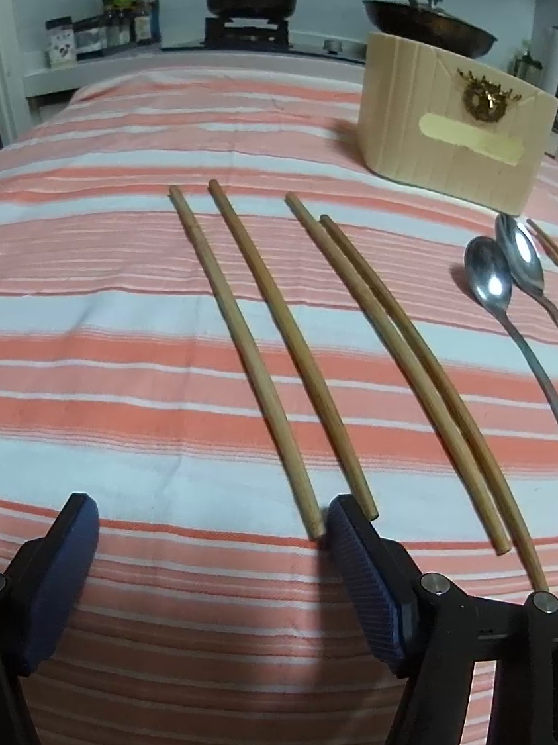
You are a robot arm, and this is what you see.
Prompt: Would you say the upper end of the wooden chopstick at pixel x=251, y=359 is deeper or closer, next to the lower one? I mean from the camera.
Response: Deeper.

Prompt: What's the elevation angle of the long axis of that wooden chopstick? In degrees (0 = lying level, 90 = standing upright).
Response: 0 degrees.

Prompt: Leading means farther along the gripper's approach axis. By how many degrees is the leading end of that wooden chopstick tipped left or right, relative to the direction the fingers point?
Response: Left by 17 degrees.

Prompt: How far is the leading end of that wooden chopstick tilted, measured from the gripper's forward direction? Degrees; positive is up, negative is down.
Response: 37

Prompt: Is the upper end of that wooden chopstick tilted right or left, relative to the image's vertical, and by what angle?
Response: Left by 23 degrees.

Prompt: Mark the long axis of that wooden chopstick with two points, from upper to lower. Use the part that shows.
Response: x=173, y=185 and x=322, y=538

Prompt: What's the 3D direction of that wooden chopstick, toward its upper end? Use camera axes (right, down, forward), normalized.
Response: x=-0.34, y=-0.74, z=0.58

